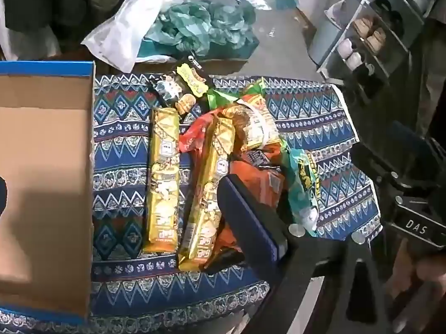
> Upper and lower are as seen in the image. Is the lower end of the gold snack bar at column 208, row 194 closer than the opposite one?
Yes.
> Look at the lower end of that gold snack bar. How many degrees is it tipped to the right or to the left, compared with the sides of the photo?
Left by 12°.
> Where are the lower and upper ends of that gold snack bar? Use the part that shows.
column 188, row 271 and column 220, row 115
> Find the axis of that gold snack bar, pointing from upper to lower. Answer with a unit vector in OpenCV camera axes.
(-0.13, 0.94, -0.30)
